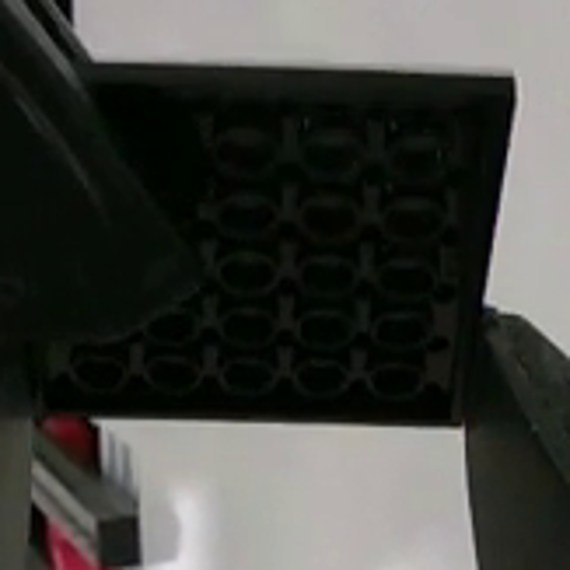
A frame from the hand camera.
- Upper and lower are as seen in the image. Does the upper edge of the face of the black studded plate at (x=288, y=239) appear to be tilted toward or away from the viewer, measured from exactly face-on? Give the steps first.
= Normal (right, down, forward): (-0.02, 0.66, -0.75)
Result: toward
